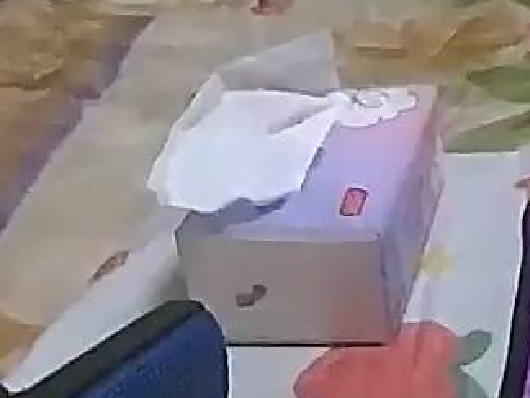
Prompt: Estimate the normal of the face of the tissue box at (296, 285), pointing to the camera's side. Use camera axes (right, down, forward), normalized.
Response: [-0.27, 0.42, -0.86]

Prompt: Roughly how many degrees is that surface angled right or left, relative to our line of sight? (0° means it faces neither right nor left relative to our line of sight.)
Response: Left by 16°.

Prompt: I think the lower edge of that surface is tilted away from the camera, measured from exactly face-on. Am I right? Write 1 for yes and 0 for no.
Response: 1

